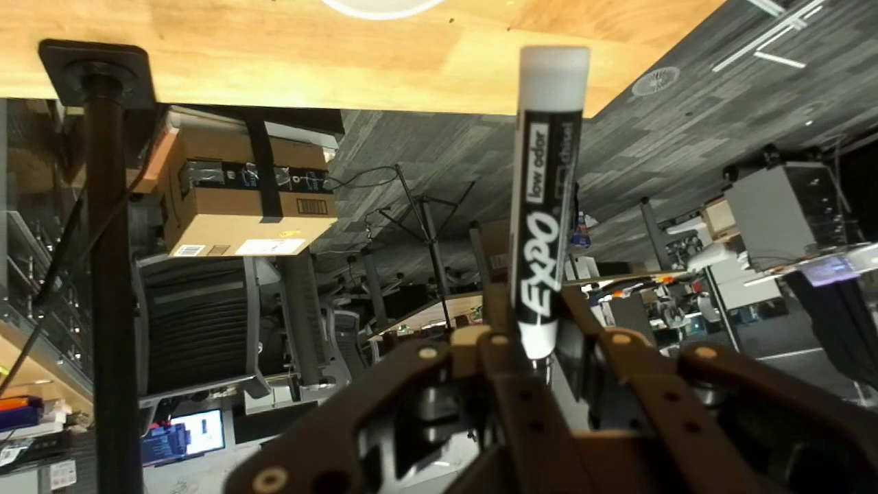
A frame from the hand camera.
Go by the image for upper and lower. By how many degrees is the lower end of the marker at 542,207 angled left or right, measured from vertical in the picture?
4° left
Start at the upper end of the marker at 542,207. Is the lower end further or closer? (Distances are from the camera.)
Further
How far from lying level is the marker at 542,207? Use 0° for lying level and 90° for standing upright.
53°
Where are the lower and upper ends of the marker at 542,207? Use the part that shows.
531,359 and 554,46
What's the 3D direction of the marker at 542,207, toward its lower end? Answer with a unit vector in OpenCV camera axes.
[0.00, 0.93, 0.36]
